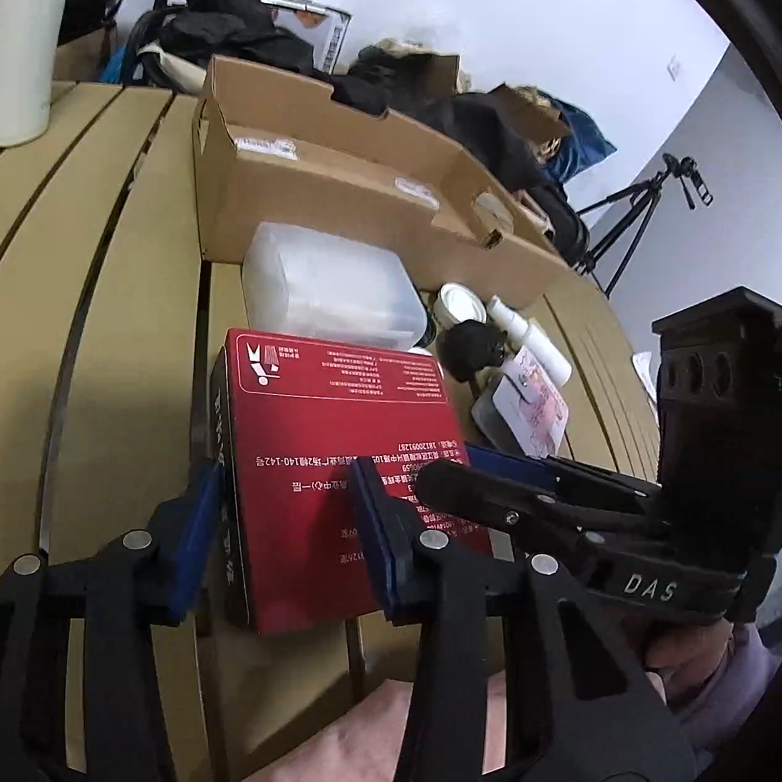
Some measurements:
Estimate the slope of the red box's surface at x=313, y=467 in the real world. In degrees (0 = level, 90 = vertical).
1 deg
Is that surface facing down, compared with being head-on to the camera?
no
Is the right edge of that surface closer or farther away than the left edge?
farther away
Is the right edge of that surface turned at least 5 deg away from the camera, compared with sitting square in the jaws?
yes
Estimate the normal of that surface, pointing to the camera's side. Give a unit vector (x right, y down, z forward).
x=0.56, y=-0.47, z=-0.69
